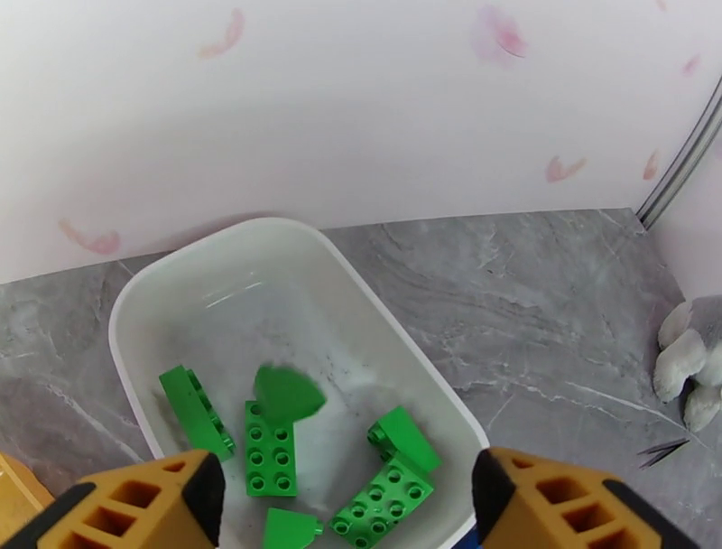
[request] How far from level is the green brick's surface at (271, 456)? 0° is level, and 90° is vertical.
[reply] 1°.
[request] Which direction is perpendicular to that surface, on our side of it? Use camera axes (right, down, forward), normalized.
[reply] (0.15, -0.58, -0.80)
